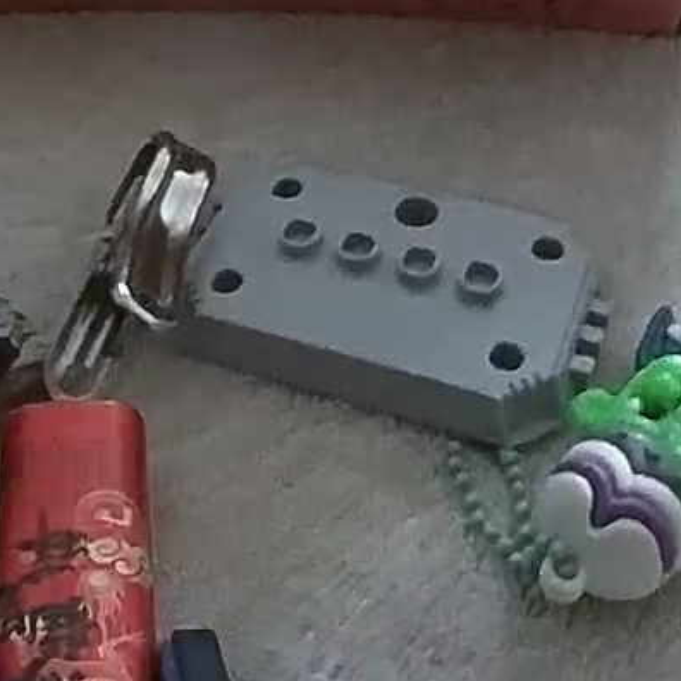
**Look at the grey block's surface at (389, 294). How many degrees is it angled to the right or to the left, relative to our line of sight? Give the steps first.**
Normal (right, down, forward): x=-0.06, y=-0.67, z=-0.74
Result: 2° left

